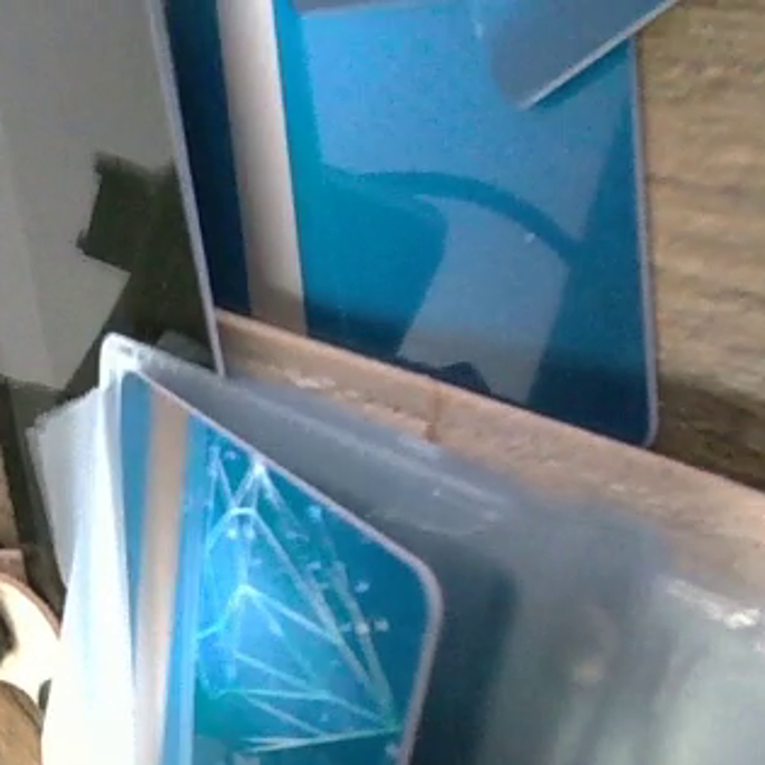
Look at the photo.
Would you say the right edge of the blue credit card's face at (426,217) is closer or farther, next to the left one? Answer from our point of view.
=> closer
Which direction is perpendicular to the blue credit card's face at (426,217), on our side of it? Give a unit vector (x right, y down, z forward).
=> x=-0.69, y=0.06, z=-0.72
